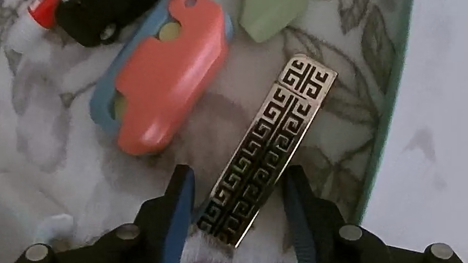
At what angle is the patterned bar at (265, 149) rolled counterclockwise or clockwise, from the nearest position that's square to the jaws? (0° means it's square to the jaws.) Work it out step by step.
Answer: Ends: upper (315, 60); lower (212, 236)
Axis, lower to upper (right, down, forward): (0.51, -0.86, -0.01)
Fingers: (0.00, -0.38, 0.93)
Result: clockwise by 32 degrees
